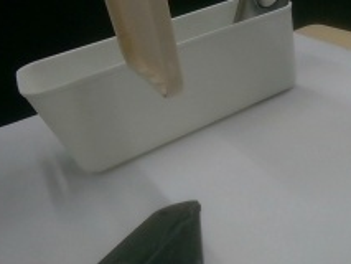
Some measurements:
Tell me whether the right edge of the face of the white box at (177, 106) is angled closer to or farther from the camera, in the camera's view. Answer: Farther
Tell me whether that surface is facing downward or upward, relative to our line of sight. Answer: Down
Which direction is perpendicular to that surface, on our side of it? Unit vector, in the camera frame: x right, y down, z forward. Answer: [0.33, 0.38, -0.86]
